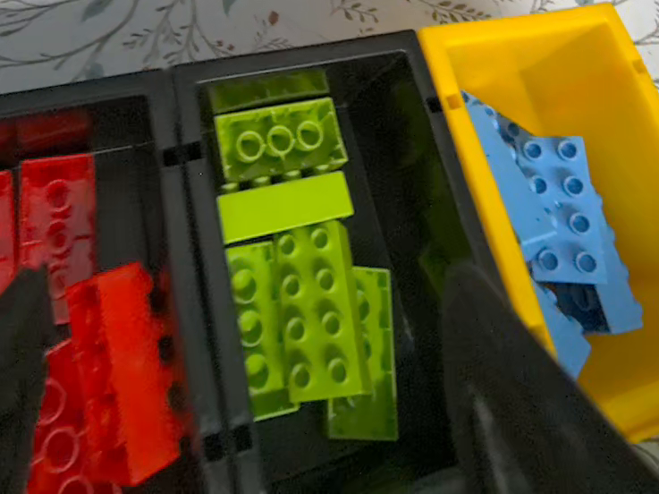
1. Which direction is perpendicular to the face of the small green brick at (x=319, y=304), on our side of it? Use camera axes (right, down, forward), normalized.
x=-0.18, y=-0.15, z=-0.97
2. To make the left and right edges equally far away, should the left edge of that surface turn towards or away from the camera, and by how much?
Turn it 11 degrees towards the camera
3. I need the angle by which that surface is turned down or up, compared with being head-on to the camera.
5 degrees up
